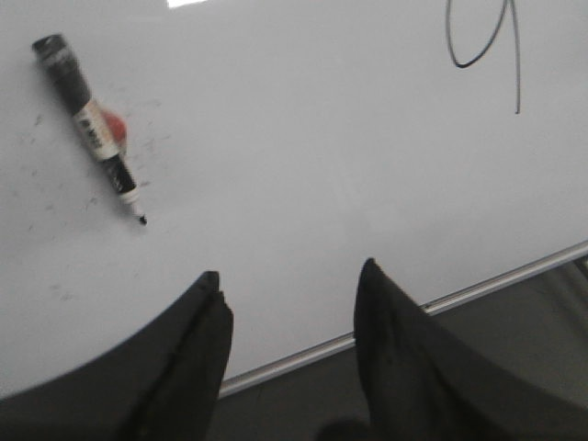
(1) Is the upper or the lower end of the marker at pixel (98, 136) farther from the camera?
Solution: Lower.
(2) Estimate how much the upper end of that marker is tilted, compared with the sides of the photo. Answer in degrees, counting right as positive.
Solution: -28
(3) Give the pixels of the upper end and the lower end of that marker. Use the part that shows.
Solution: (45, 37) and (145, 224)
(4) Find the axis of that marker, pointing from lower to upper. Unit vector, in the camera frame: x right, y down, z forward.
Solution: x=-0.28, y=-0.82, z=-0.50
